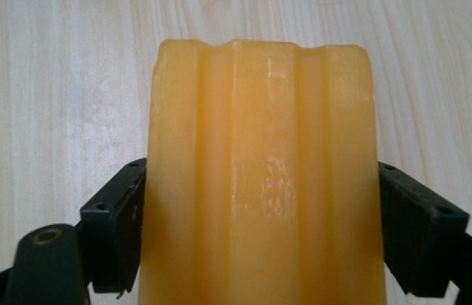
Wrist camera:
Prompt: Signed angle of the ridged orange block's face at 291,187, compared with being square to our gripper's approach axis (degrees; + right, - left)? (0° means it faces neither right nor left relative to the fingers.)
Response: 6

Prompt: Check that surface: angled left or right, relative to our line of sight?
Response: Right.

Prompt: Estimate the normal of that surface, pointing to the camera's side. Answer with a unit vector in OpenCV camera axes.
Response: (0.12, -0.14, -0.98)

